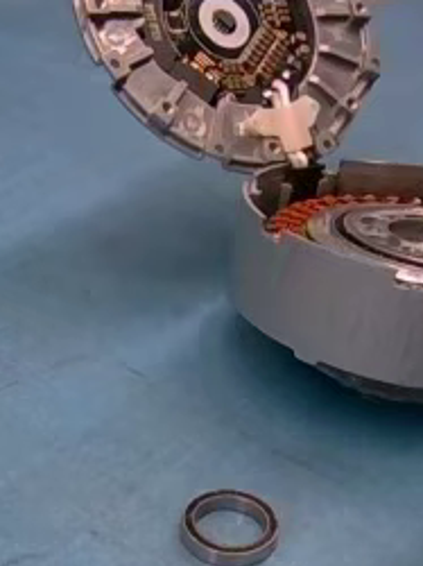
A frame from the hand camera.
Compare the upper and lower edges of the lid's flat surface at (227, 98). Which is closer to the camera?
lower
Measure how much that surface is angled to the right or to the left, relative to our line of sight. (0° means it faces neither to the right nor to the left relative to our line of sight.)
right by 10°
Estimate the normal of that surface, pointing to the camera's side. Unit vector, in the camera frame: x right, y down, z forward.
(0.15, -0.13, -0.98)
